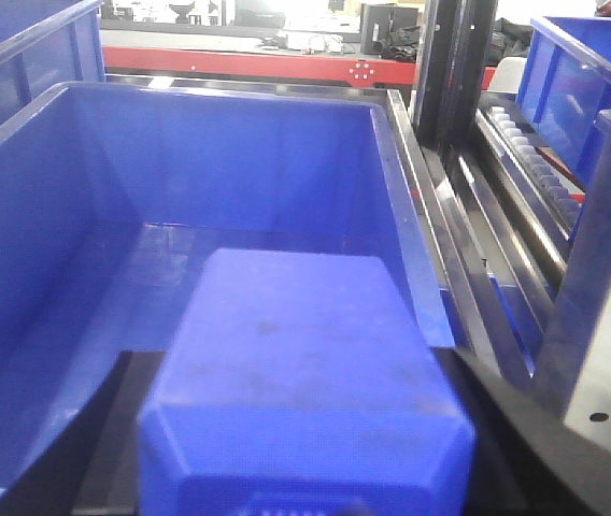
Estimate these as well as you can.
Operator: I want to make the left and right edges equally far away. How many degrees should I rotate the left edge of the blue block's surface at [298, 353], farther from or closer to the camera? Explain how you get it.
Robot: Normal (right, down, forward): x=0.07, y=-0.92, z=-0.39
Result: turn it farther from the camera by 7 degrees
